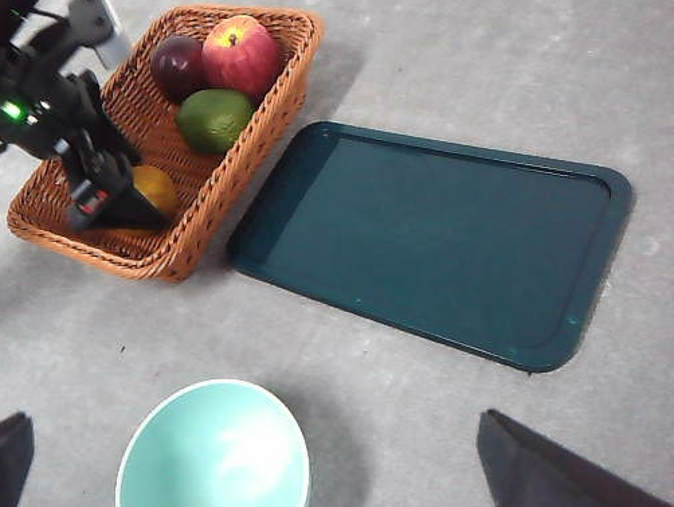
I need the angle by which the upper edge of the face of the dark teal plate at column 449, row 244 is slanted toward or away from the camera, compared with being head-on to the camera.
35 degrees away
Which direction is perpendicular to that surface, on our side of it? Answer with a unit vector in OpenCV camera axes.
[-0.22, -0.55, -0.80]
